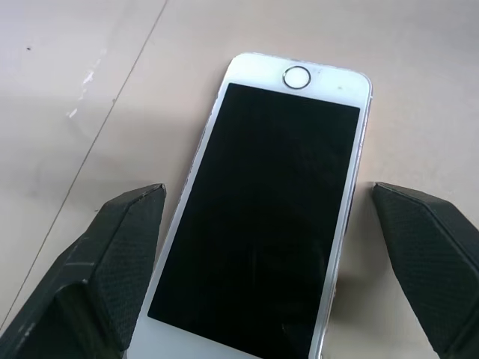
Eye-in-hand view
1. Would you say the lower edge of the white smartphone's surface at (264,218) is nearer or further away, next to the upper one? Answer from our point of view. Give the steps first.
Normal (right, down, forward): x=-0.14, y=-0.32, z=-0.94
Result: nearer
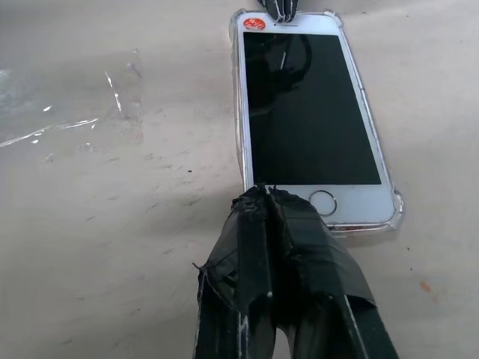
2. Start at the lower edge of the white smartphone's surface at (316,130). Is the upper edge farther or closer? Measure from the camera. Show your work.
Normal (right, down, forward): x=0.06, y=-0.41, z=-0.91
Result: farther
